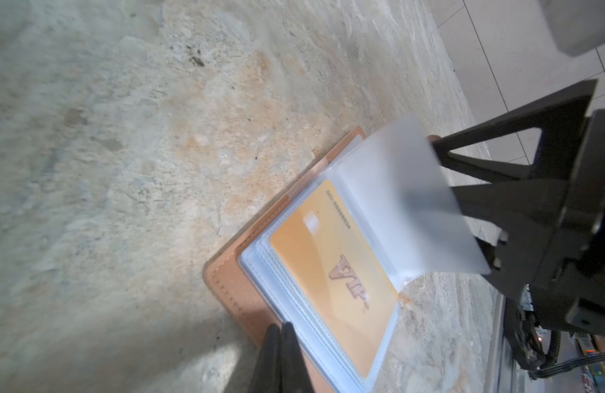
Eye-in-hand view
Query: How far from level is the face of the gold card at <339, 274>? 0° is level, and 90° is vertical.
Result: 3 degrees
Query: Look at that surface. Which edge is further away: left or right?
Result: right
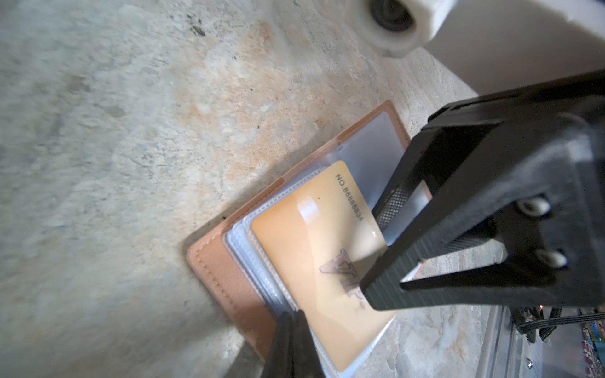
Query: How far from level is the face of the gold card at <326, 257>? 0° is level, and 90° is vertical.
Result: 19 degrees
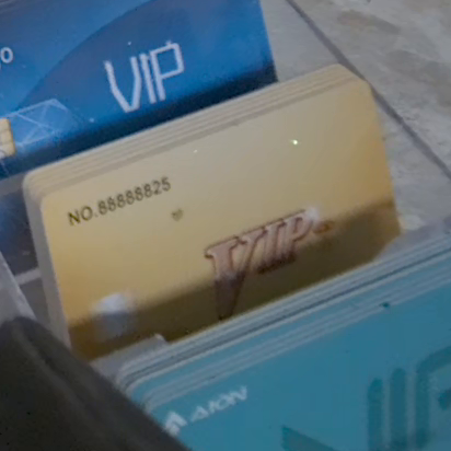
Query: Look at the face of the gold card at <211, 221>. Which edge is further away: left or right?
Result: right
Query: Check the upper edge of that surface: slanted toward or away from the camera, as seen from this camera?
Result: toward
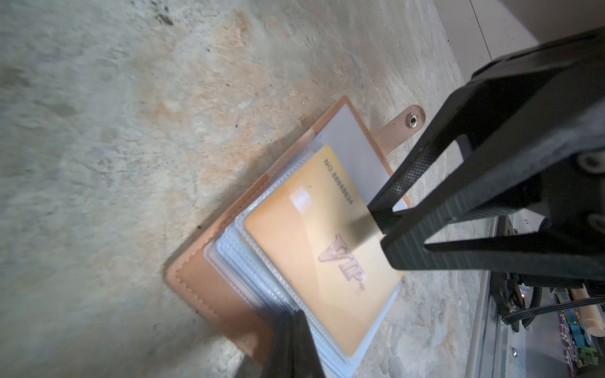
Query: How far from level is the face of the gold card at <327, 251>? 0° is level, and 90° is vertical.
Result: 14 degrees
